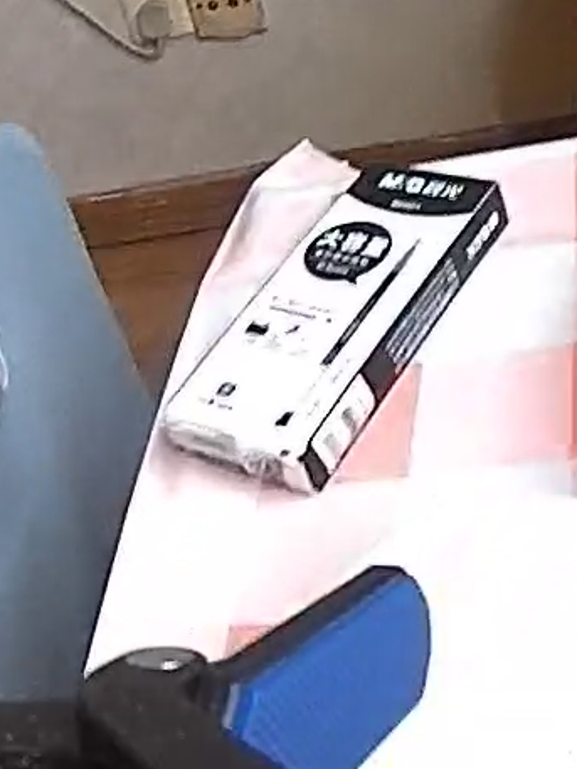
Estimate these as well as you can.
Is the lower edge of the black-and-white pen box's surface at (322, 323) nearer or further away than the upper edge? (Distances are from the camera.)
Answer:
nearer
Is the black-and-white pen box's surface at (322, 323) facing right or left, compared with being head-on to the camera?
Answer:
left
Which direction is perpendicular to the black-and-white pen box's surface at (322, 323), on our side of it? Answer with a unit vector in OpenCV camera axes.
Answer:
[-0.30, -0.70, -0.65]
